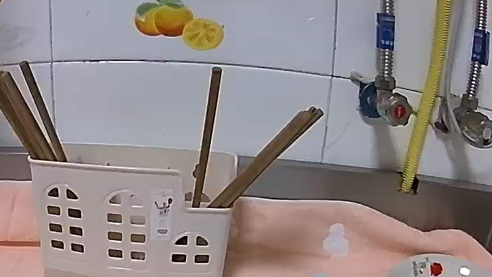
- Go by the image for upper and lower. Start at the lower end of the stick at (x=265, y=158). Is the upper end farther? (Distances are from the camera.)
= no
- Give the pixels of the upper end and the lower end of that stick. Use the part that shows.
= (x=316, y=105) and (x=213, y=211)
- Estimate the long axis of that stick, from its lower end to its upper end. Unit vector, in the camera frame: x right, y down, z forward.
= x=0.59, y=-0.65, z=-0.48
